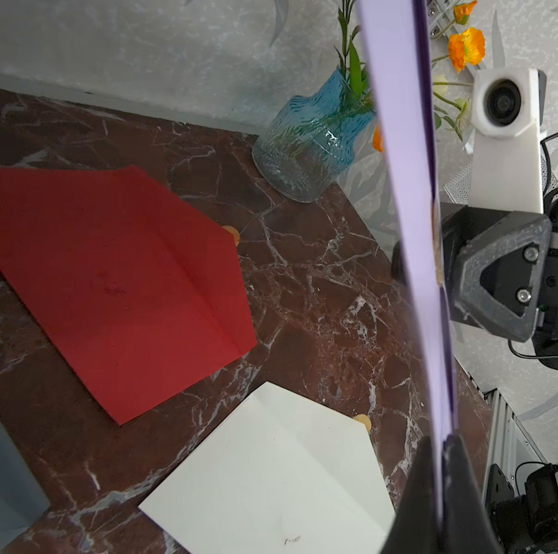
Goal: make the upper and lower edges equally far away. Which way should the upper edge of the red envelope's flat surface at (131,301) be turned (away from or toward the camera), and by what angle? turn it toward the camera by 30°
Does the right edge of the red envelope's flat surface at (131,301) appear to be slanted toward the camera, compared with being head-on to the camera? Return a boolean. false
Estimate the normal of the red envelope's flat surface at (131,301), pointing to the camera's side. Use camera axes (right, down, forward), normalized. (0.53, -0.52, -0.67)
